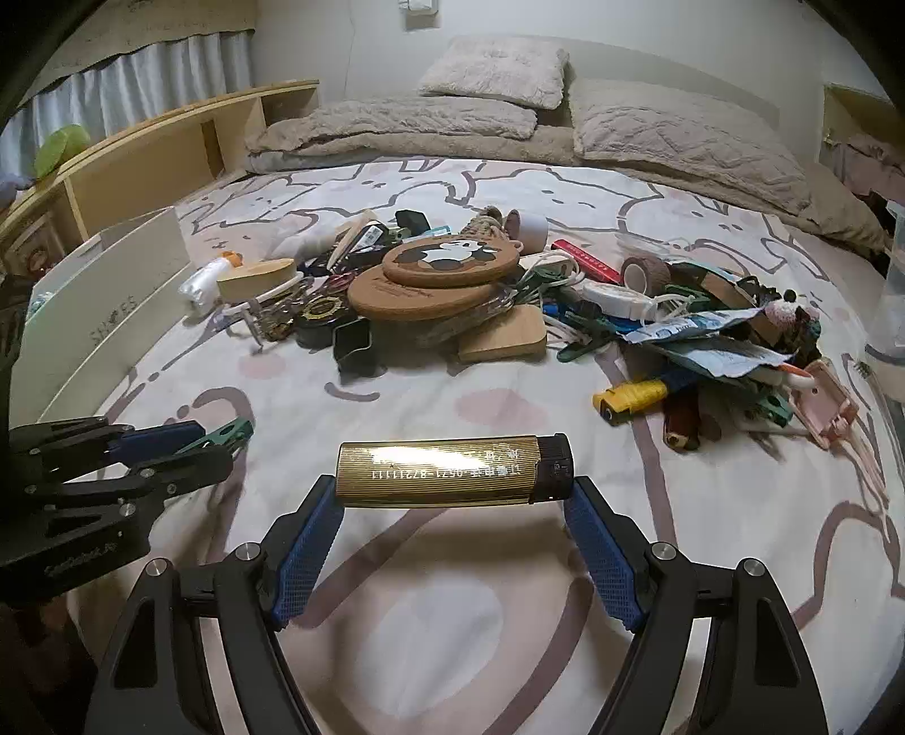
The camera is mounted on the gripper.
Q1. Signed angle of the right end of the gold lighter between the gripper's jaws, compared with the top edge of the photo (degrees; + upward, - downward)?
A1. 2

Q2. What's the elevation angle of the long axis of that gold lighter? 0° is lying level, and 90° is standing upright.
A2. 0°

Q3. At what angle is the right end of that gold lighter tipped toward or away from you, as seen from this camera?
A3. 2° toward

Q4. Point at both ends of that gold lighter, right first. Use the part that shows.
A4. (573, 466) and (335, 475)

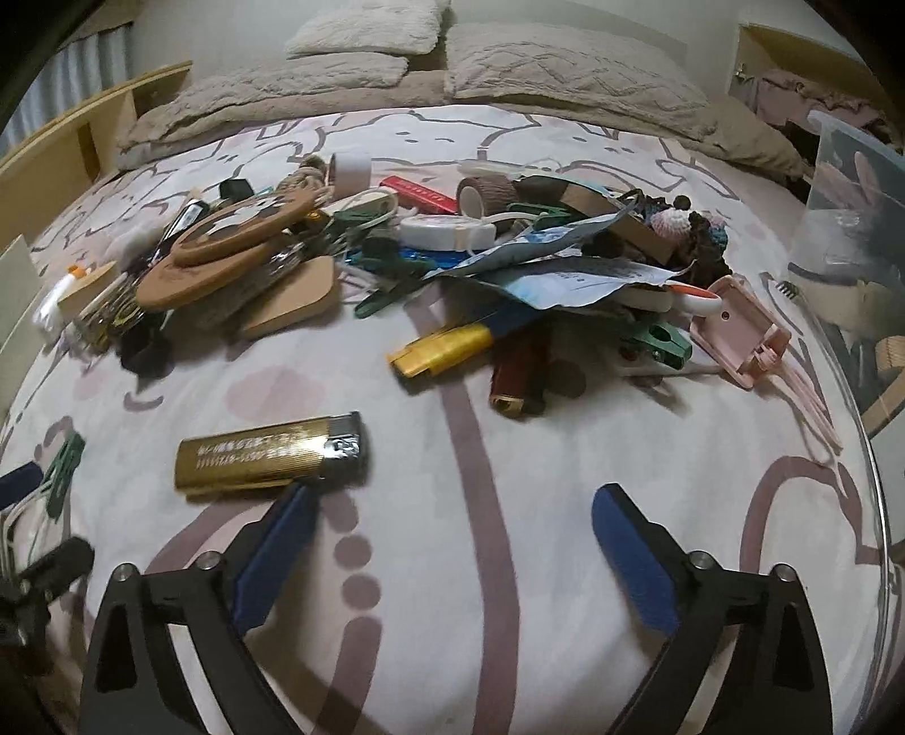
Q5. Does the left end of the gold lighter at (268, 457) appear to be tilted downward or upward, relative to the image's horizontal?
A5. Down

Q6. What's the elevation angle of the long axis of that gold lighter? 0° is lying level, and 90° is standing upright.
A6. 1°

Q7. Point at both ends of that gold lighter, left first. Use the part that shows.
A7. (172, 471) and (365, 441)

